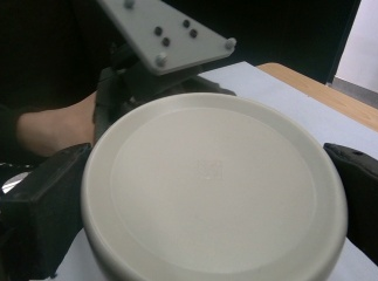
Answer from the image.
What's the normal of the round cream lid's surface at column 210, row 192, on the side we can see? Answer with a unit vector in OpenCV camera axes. x=0.05, y=-0.68, z=-0.74
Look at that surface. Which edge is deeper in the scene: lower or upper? upper
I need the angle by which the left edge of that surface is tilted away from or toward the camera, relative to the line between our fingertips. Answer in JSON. {"direction": "toward", "degrees": 1}
